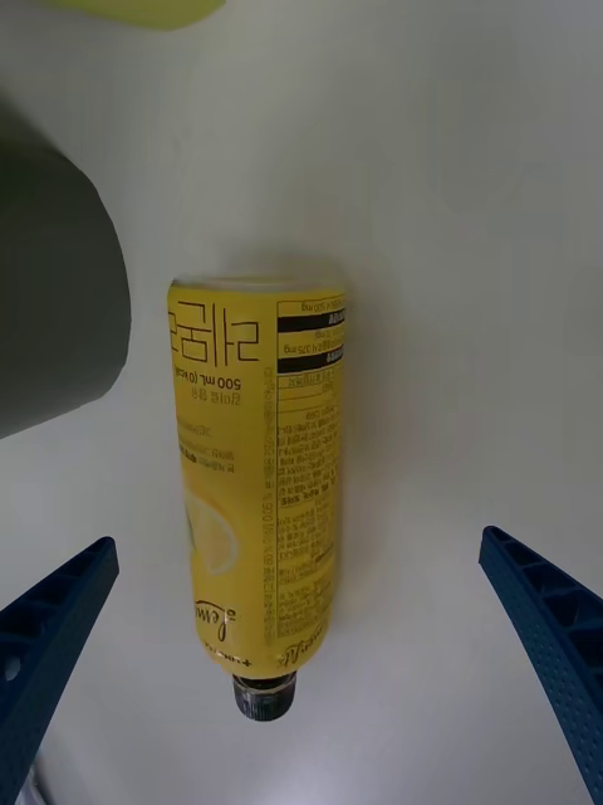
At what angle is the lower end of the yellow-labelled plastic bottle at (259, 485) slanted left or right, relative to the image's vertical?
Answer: 1 deg right
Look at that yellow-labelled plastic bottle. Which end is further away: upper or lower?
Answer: the lower end
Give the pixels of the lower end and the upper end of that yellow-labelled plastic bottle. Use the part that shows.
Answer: (261, 720) and (257, 279)
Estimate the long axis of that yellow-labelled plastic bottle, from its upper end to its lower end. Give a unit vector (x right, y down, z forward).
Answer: x=-0.02, y=0.95, z=0.32
